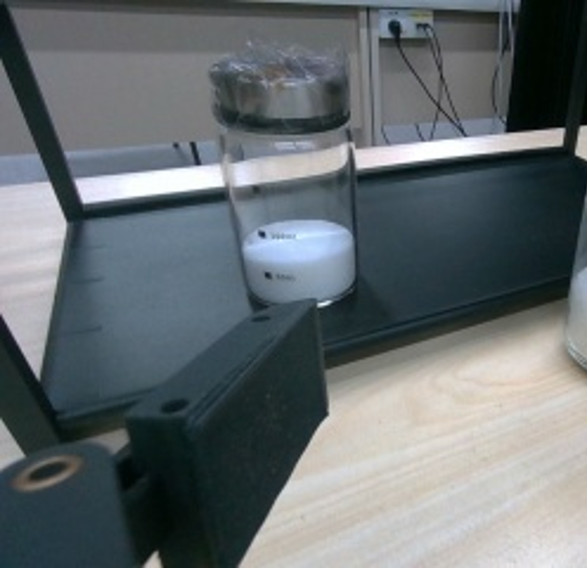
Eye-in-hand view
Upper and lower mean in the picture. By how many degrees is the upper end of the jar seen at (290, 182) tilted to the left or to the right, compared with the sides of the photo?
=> 6 degrees left
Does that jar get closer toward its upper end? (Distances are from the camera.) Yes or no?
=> yes
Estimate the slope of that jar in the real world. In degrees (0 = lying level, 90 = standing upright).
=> 88 degrees
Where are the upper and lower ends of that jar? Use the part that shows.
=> (277, 44) and (304, 306)
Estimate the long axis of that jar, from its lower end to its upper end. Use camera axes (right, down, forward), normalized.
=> x=-0.09, y=-0.87, z=-0.49
